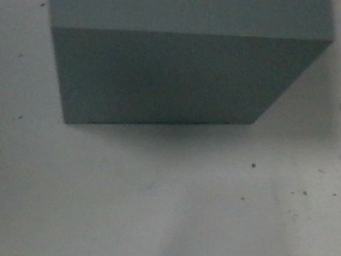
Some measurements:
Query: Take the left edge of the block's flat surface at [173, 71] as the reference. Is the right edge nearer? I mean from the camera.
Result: No.
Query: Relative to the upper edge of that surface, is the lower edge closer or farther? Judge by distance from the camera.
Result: Farther.
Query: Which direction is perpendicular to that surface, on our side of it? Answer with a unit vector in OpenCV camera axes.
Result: [0.07, 0.94, -0.33]
